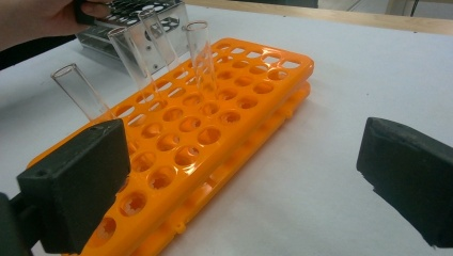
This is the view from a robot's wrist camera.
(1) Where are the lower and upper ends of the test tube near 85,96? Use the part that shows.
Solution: 106,122 and 61,68
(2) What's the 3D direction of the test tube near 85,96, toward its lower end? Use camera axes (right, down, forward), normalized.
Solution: (0.23, 0.68, 0.69)
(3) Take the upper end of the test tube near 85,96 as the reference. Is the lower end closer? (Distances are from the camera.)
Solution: no
